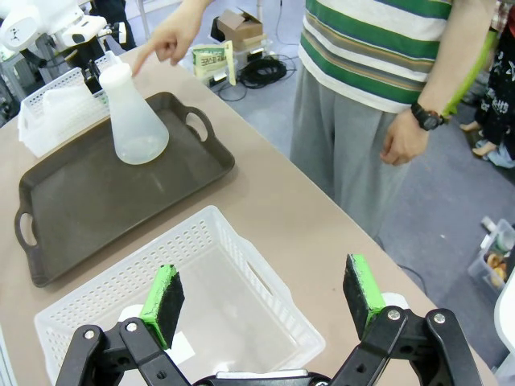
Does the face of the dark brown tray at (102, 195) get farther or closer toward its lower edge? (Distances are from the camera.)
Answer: Closer.
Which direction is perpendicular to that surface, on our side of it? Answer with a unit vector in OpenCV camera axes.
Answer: x=-0.04, y=-0.57, z=-0.82
